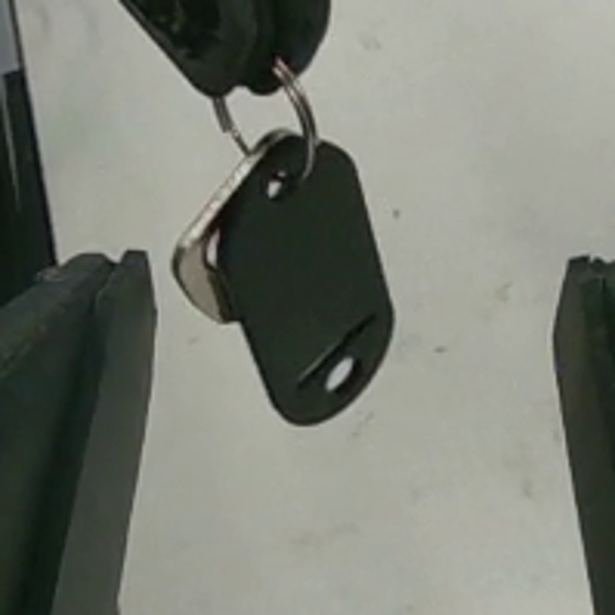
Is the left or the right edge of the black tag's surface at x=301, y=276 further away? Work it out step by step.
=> Normal (right, down, forward): x=0.56, y=0.34, z=-0.75
Result: Right.
